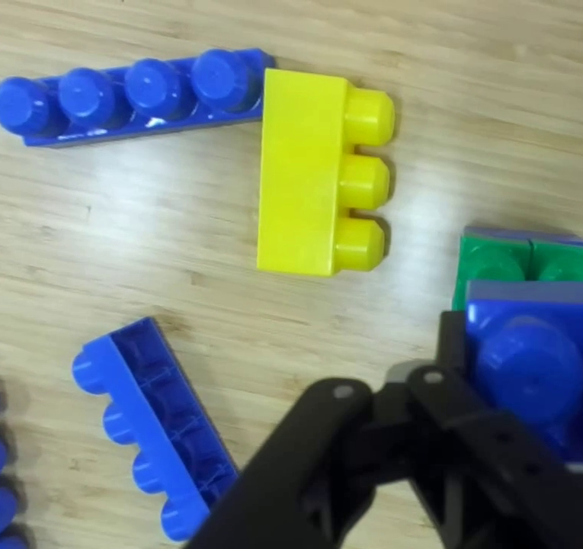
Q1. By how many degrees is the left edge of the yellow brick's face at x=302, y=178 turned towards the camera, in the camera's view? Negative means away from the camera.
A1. -17

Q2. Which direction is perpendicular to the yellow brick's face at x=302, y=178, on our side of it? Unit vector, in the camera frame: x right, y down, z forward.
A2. (-0.30, 0.20, -0.93)

